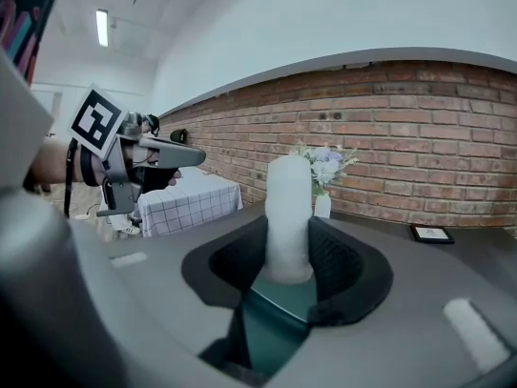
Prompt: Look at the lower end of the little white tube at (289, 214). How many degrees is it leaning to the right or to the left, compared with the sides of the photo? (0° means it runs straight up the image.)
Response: to the left by 3 degrees

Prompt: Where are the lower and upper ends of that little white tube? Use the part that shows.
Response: (286, 283) and (292, 152)

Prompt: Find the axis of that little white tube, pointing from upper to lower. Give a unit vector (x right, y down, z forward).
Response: [-0.09, 1.00, -0.02]

